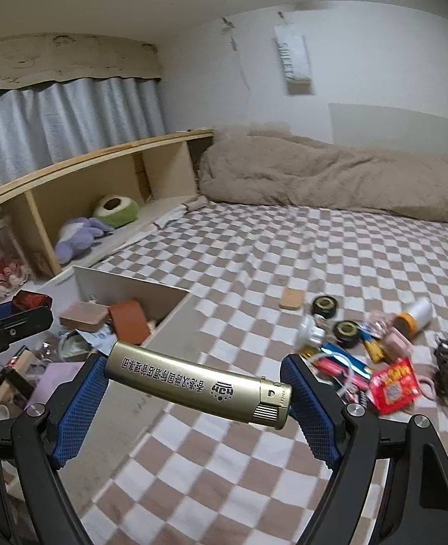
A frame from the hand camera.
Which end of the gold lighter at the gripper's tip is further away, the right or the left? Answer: left
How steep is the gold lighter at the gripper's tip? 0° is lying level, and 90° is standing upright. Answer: 10 deg
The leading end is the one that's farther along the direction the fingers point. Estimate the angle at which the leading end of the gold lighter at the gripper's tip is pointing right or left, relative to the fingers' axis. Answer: 71 deg left
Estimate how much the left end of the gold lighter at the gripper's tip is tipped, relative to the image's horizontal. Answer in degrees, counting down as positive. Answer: -16
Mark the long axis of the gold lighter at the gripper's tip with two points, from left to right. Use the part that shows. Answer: [107, 357] and [289, 410]
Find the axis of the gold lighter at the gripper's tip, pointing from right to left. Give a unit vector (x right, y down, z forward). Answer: x=-0.97, y=-0.18, z=0.18
